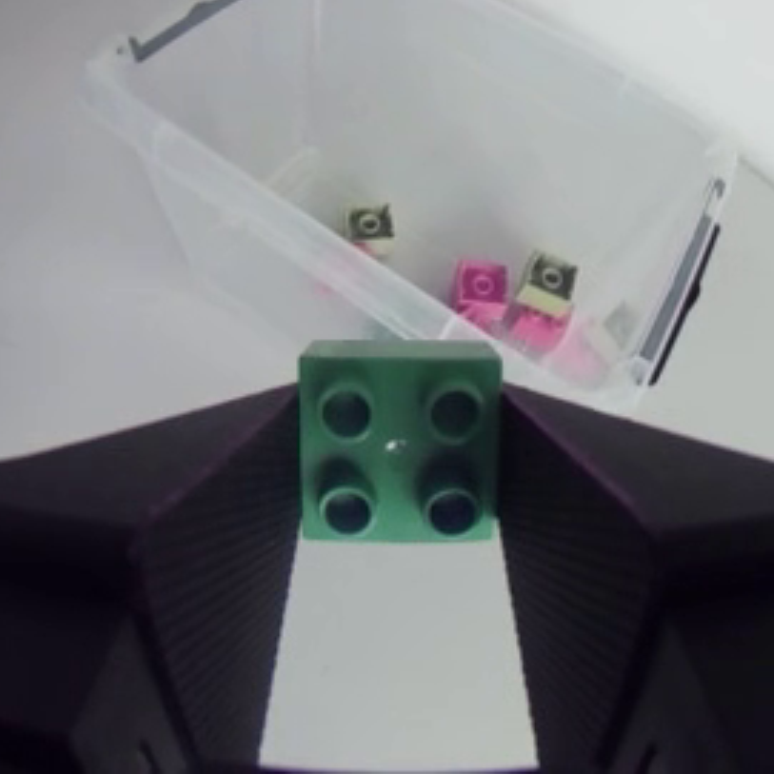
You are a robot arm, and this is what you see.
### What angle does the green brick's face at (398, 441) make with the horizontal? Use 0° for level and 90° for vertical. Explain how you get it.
Normal (right, down, forward): [-0.02, 0.24, -0.97]
Up: [0.10, -0.37, -0.92]
Result: 37°.

